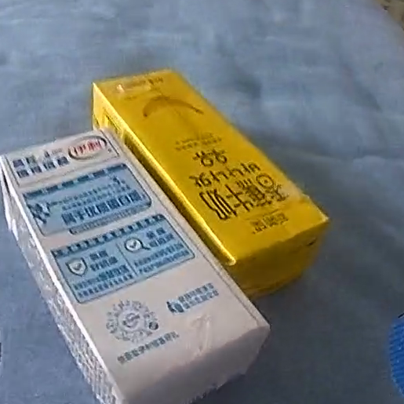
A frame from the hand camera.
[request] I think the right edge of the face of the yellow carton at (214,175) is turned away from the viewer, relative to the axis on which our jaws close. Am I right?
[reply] Yes.
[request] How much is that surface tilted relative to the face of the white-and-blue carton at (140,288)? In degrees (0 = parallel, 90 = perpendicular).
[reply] 2 degrees.
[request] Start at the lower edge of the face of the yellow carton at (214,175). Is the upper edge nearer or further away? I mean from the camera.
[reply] Further away.
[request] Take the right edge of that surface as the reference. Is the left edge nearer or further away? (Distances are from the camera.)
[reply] Nearer.
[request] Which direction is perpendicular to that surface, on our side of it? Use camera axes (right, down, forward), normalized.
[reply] (0.19, -0.70, -0.68)
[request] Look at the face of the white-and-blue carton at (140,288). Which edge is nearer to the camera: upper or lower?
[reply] The lower edge.
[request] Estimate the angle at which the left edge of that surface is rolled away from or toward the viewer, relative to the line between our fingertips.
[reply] Toward the viewer by 7 degrees.
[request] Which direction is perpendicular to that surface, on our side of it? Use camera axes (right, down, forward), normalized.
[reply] (0.15, -0.72, -0.68)
